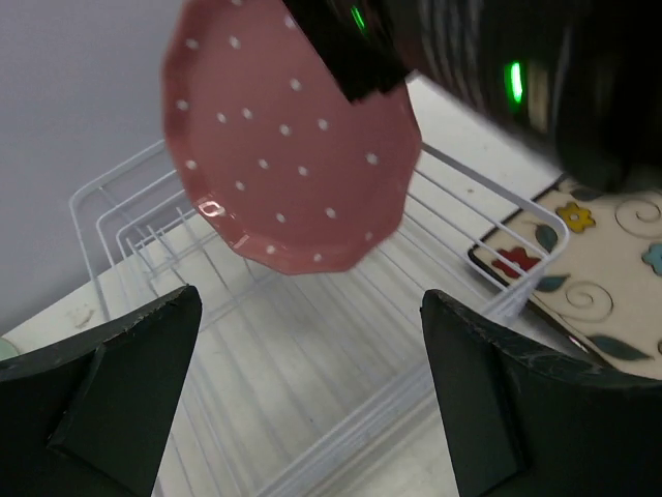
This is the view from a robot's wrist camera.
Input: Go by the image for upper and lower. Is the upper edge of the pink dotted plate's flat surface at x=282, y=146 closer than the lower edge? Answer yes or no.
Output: yes
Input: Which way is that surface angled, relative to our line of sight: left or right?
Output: left
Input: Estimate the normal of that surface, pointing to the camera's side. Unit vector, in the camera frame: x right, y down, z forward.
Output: x=-0.44, y=0.40, z=-0.80
